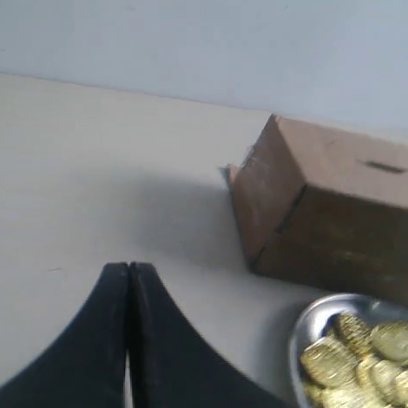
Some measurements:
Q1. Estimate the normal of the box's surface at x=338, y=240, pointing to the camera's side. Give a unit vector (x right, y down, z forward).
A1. x=0.11, y=0.60, z=-0.79

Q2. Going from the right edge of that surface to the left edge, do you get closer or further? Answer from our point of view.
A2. closer

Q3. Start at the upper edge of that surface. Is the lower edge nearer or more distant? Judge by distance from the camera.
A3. more distant

